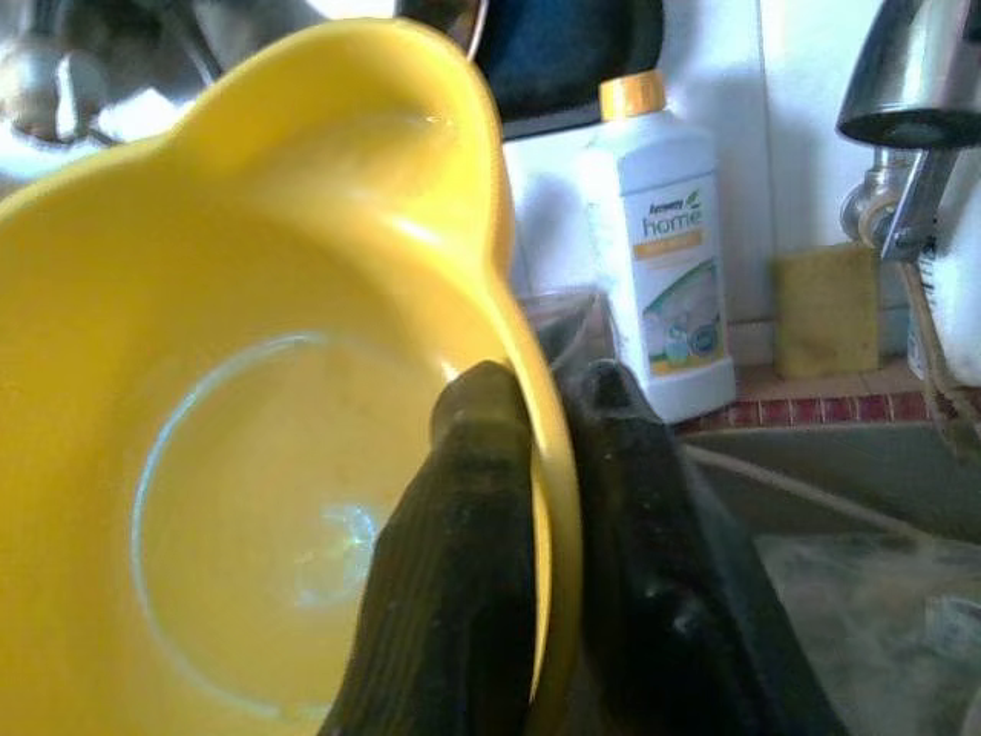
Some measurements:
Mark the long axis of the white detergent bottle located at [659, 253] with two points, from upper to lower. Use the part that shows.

[636, 73] and [679, 421]

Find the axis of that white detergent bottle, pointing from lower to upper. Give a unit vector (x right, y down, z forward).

x=-0.19, y=-0.94, z=-0.29

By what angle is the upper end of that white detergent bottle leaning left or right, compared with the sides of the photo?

7° left.

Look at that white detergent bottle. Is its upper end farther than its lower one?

No.

